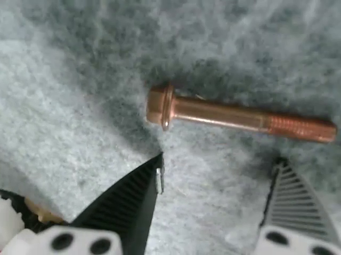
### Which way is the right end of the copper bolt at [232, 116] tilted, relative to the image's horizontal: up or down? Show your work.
Ends: right [336, 134]; left [146, 101]
Result: down

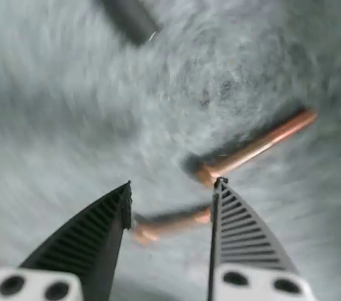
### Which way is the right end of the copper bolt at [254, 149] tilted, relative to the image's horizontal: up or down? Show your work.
Ends: right [315, 113]; left [200, 181]
Result: up

